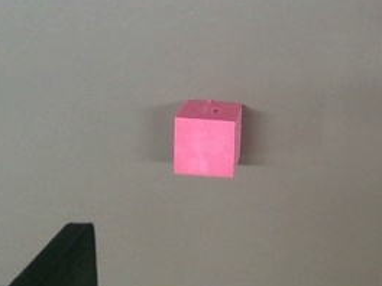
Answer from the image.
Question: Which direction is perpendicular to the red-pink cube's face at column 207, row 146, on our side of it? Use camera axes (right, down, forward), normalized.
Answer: (-0.24, 0.33, -0.91)

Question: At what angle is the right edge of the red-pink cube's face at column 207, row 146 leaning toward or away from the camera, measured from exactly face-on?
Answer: 13 degrees toward the camera

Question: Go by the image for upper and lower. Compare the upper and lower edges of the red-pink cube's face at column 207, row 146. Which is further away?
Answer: the lower edge

